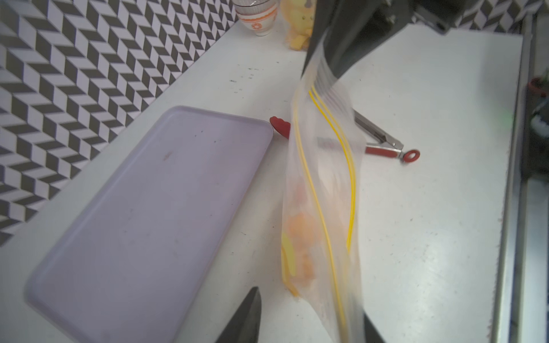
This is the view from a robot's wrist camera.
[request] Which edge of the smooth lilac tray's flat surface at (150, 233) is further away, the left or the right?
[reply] The left edge
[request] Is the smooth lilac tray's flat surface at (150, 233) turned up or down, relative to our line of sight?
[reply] Up
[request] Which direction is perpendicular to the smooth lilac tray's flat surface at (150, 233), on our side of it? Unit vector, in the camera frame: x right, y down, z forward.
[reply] (-0.20, -0.51, -0.83)
